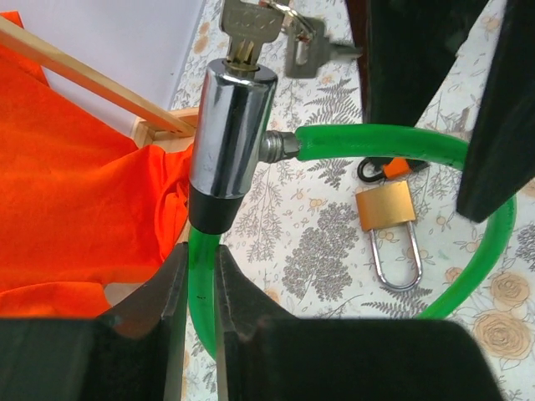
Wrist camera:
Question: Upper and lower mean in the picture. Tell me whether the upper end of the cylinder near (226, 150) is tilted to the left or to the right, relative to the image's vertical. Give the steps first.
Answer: Ends: upper (245, 62); lower (208, 233)
Result: Right.

